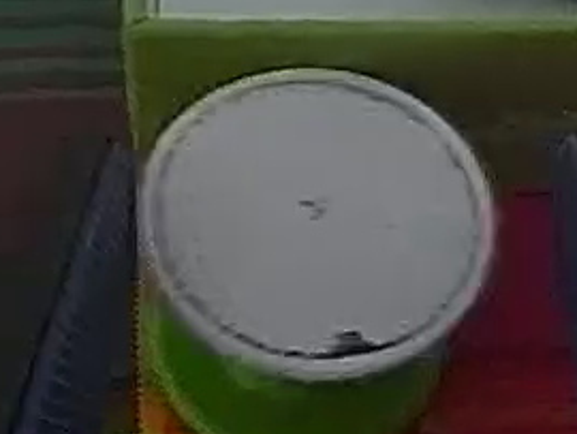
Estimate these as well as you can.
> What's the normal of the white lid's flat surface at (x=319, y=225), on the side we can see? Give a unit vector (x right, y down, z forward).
x=0.01, y=-0.45, z=-0.90
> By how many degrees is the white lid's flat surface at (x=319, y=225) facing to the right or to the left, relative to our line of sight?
Right by 2 degrees
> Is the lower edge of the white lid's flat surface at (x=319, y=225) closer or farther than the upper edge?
Closer
